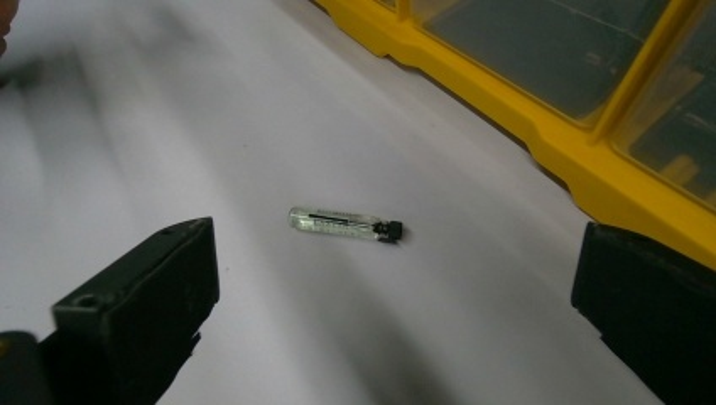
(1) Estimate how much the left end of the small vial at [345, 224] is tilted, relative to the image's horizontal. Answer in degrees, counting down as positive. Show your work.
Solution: Ends: left [289, 217]; right [401, 232]
Result: -8
